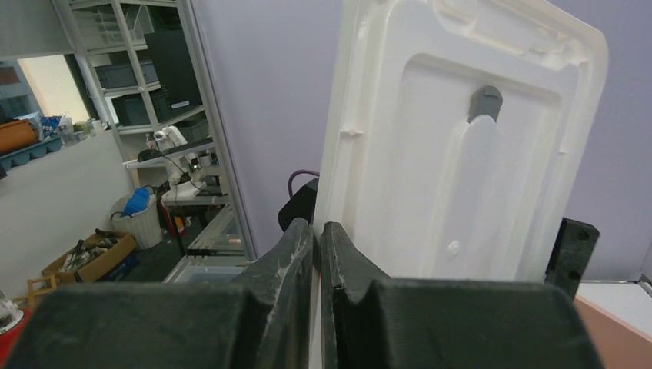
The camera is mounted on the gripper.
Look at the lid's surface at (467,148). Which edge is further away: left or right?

The right edge.

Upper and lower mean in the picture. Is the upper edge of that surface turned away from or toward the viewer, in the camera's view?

Toward the viewer.

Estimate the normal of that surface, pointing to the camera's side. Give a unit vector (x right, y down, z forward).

(0.26, 0.28, -0.92)

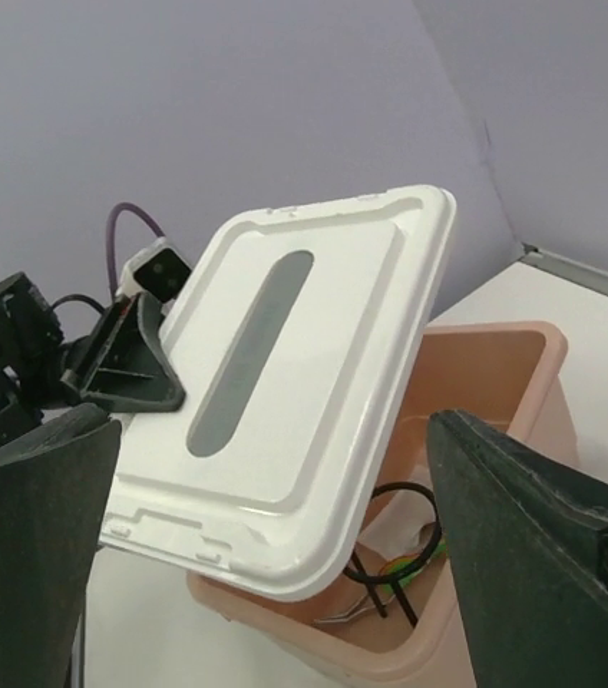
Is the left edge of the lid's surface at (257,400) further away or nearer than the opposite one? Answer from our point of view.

Further away.

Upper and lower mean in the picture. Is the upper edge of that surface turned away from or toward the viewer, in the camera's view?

Away from the viewer.

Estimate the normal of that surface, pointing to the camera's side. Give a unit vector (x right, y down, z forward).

(-0.48, -0.60, -0.65)

